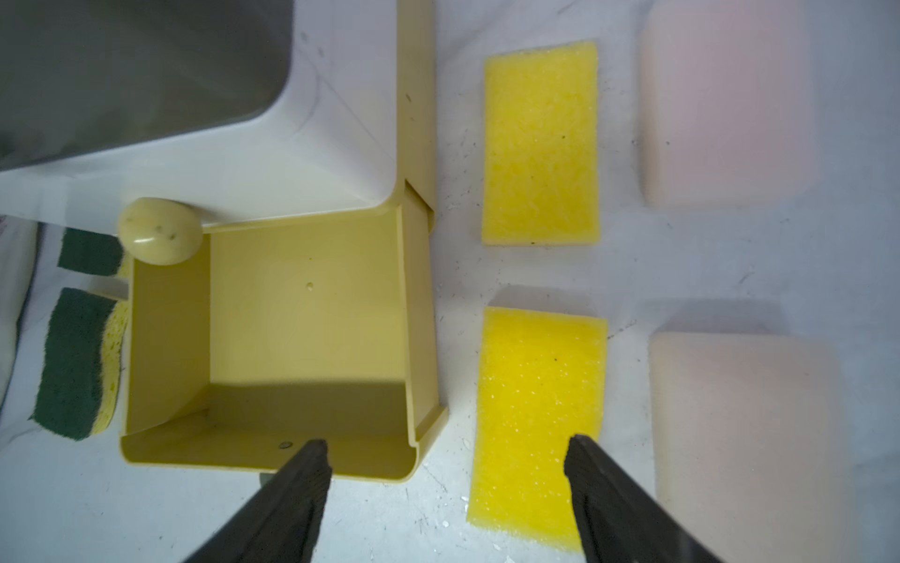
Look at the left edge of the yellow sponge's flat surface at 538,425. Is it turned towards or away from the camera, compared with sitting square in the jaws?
away from the camera

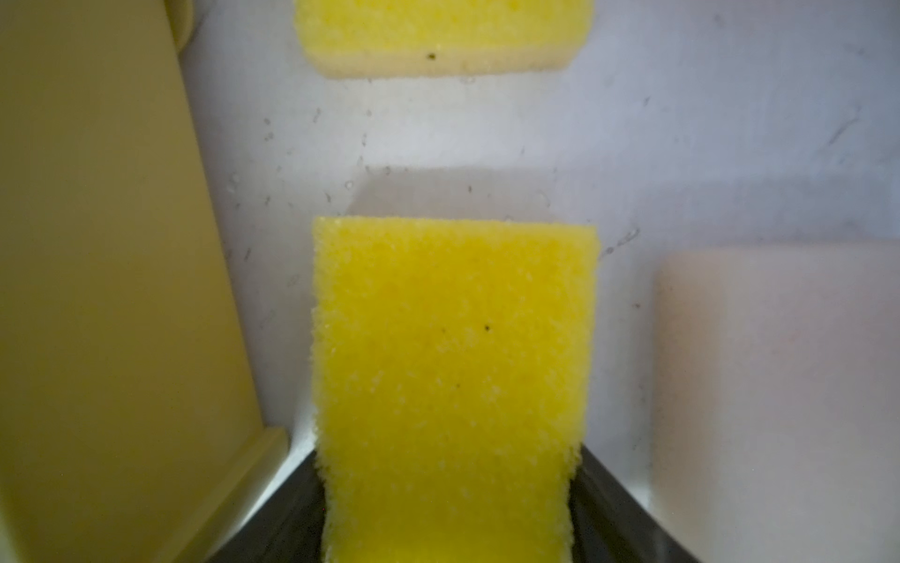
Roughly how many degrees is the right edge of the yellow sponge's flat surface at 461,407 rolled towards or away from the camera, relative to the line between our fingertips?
1° away from the camera

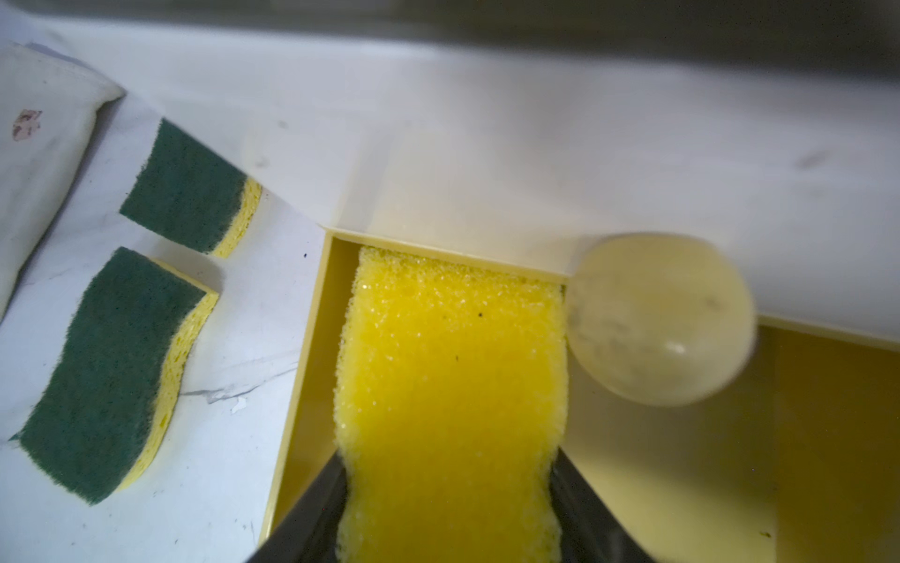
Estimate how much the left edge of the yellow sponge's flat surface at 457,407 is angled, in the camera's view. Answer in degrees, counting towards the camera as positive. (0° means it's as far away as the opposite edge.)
0

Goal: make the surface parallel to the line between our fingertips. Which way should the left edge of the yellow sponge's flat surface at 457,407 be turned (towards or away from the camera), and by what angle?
turn it 2° towards the camera

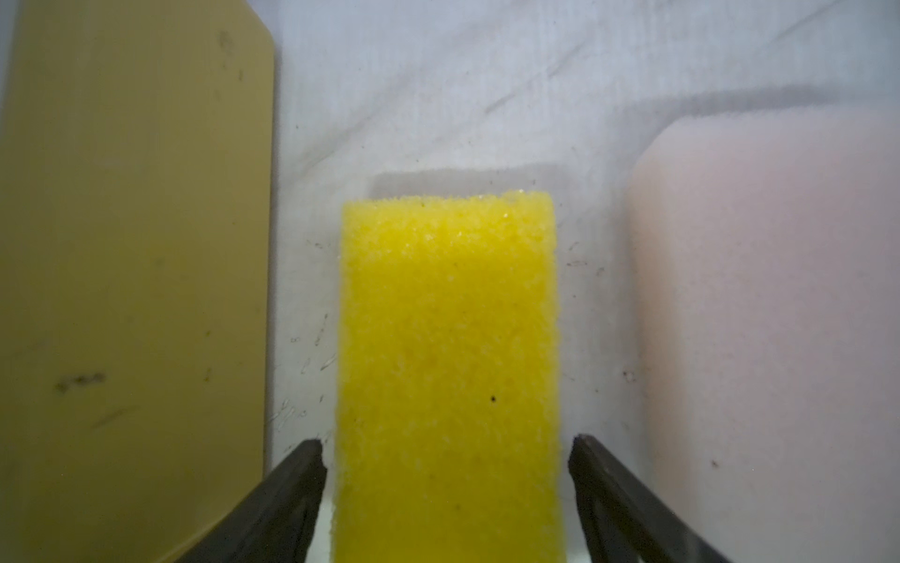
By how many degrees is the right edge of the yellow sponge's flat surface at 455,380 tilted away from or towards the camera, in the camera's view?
4° towards the camera

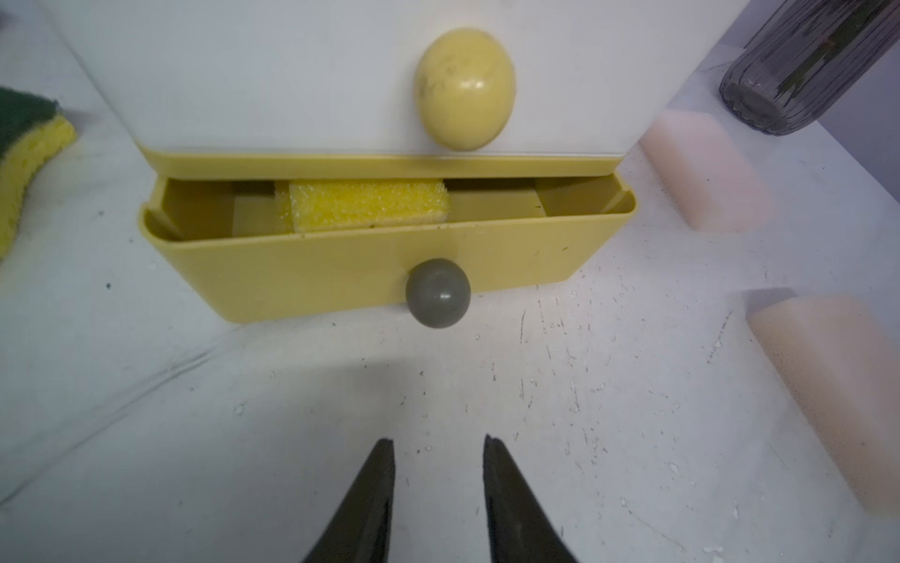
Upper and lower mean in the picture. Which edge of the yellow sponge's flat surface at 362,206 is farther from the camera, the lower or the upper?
the upper edge

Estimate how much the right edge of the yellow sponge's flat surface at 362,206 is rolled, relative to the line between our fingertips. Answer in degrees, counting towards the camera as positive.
-15

